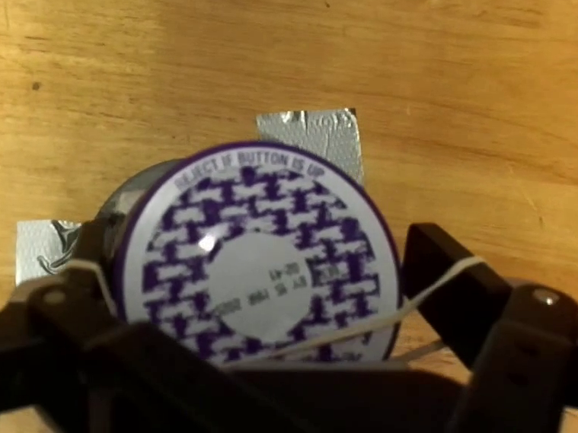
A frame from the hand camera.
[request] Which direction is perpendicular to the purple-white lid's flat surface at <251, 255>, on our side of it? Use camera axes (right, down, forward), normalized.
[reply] x=0.27, y=-0.04, z=-0.96
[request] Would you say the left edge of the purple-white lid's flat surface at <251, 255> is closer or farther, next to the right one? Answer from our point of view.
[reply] Closer
